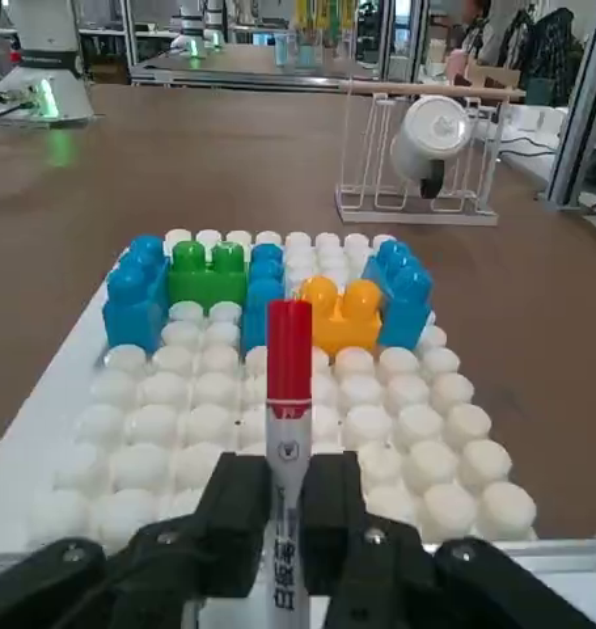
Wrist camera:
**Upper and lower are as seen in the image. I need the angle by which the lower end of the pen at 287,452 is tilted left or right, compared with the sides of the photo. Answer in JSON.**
{"direction": "left", "degrees": 1}

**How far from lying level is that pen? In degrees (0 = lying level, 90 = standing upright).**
58°

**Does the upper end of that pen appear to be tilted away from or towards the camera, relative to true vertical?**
Away

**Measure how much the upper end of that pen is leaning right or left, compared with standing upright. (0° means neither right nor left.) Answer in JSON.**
{"direction": "left", "degrees": 1}

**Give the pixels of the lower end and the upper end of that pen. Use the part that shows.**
283,628 and 291,300

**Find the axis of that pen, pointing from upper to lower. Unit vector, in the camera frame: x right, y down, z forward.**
(-0.03, 1.00, -0.02)

